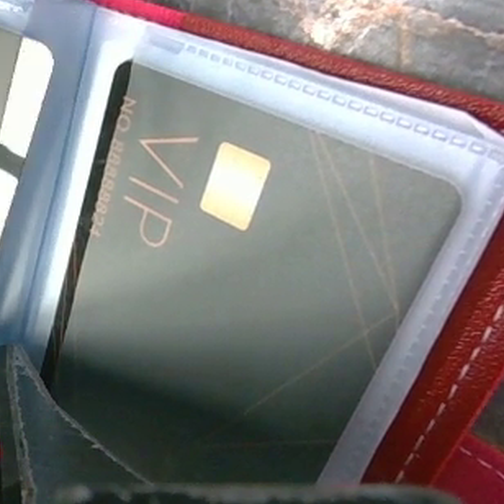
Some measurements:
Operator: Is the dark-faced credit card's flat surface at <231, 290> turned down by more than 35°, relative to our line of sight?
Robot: no
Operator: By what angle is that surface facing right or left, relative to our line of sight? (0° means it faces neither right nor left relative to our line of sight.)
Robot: 25° left
